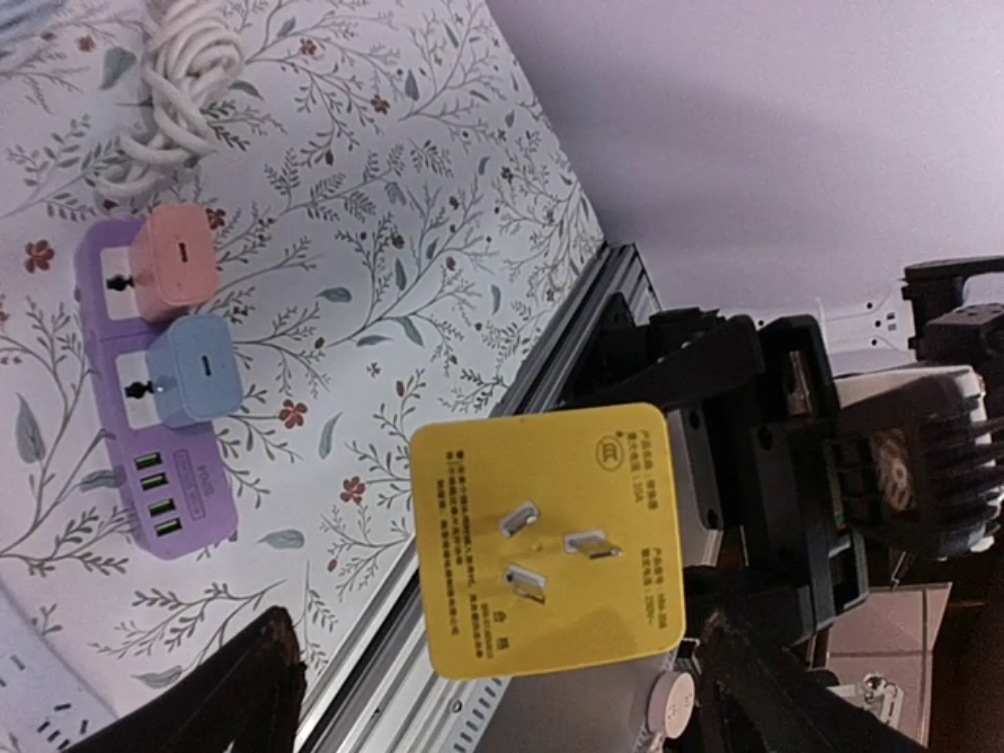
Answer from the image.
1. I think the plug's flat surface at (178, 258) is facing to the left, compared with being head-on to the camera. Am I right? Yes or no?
No
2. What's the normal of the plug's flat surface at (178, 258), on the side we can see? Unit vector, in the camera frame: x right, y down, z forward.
[0.76, -0.06, -0.65]
